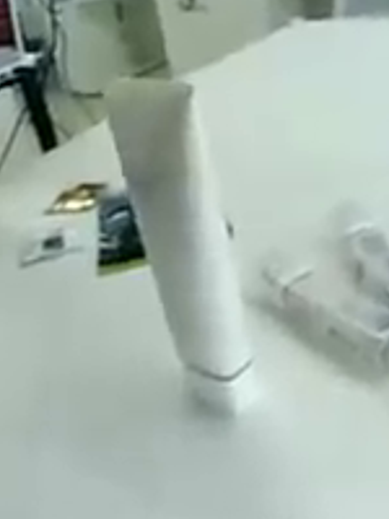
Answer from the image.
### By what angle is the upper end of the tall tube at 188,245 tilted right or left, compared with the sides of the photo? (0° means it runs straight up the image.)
Left by 15 deg

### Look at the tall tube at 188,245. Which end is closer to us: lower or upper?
Upper

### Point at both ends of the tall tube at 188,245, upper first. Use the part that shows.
143,76 and 234,413

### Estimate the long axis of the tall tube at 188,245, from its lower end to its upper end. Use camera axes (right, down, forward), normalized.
x=-0.23, y=-0.84, z=-0.49

